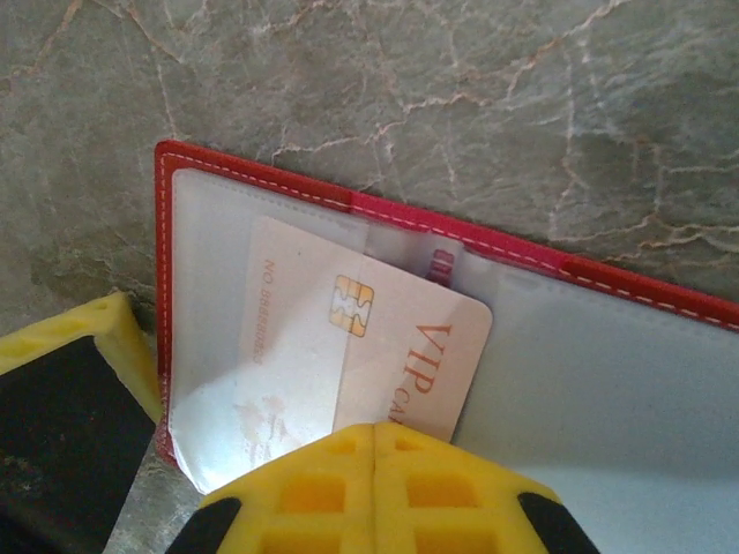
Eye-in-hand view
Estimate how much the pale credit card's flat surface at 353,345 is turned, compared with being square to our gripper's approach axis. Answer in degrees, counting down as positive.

-11

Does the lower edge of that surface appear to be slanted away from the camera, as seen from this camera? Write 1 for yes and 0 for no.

1

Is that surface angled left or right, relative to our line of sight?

Left

